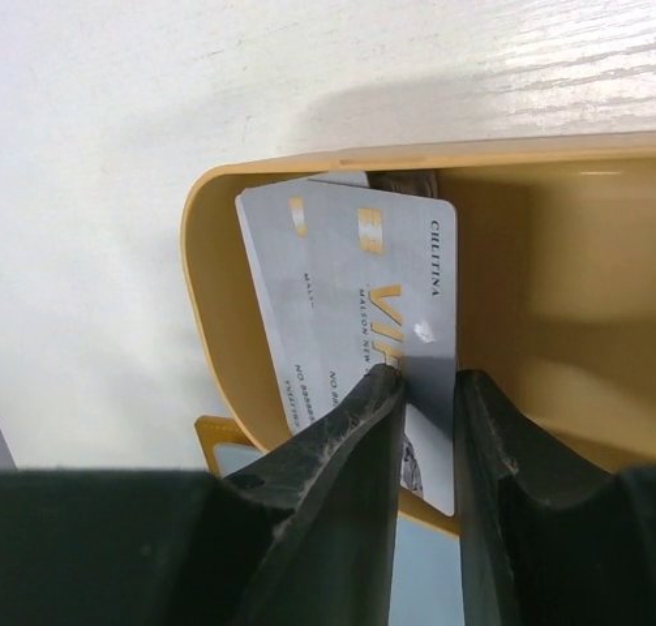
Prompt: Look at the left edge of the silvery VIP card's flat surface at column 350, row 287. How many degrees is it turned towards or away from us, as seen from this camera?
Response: Away from us by 39 degrees.

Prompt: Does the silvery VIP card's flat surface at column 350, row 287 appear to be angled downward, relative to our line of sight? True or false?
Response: True.

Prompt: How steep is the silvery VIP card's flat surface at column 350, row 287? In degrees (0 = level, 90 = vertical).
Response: 10 degrees.

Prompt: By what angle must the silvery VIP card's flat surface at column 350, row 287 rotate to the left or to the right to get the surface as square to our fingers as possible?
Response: Turn it to the right by 29 degrees.

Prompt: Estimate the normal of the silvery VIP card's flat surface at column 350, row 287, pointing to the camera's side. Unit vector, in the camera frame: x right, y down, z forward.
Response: [-0.60, 0.43, -0.67]

